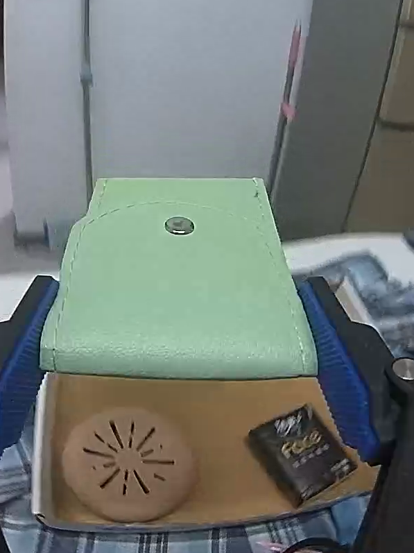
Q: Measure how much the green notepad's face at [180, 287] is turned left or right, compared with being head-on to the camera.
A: 2° right.
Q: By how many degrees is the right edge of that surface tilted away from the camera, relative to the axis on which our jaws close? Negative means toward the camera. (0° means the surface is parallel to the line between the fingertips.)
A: 1
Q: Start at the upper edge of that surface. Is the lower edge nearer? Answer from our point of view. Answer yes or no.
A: Yes.
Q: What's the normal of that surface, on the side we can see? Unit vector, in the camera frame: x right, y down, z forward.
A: [0.07, -0.72, -0.69]
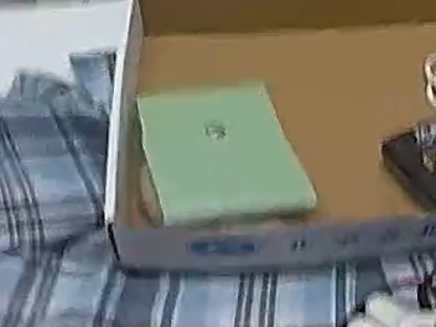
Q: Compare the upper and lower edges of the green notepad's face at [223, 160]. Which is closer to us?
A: Lower.
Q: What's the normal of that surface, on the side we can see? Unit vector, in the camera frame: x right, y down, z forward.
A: [0.04, -0.73, -0.68]
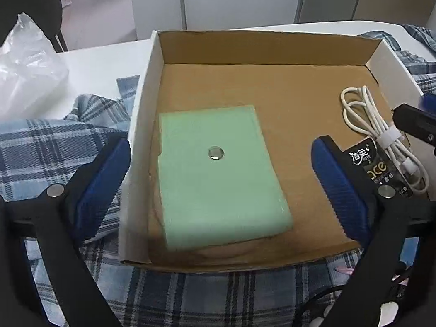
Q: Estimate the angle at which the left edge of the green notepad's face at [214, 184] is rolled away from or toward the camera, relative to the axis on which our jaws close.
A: 5° toward.
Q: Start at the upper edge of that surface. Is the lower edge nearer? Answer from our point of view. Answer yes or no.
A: Yes.
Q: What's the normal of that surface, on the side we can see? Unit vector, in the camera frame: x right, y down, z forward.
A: [0.09, -0.49, -0.87]
